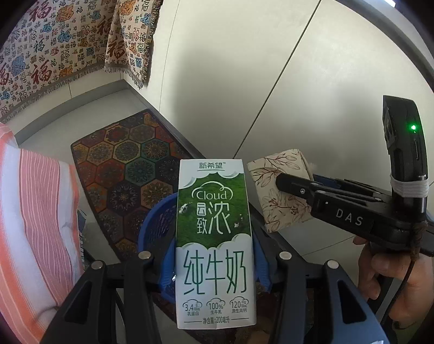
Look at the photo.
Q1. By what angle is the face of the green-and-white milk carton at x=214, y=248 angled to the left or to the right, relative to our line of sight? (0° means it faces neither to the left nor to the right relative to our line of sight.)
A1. 4° right.

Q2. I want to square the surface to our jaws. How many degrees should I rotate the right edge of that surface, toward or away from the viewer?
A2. Turn it 3° toward the viewer.

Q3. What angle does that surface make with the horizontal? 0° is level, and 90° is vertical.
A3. 13°.

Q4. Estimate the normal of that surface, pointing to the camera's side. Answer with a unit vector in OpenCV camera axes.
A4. (0.09, -0.52, -0.85)

